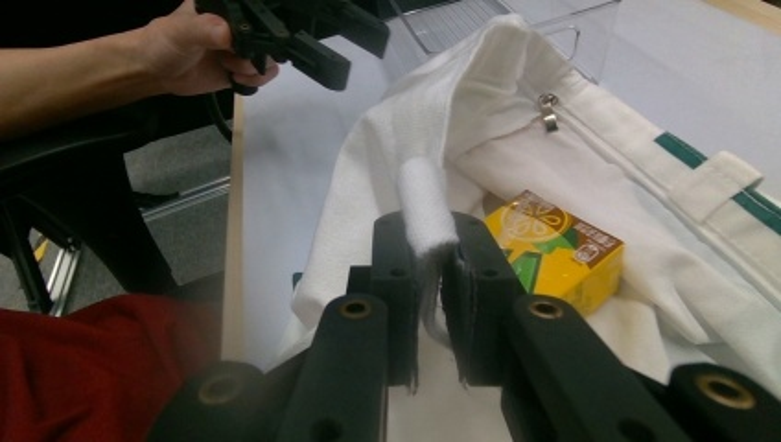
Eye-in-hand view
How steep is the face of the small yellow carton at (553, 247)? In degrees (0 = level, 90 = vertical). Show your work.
Normal (right, down, forward): x=-0.20, y=-0.67, z=-0.72
Up: x=-0.18, y=-0.63, z=-0.76
Result: 3 degrees

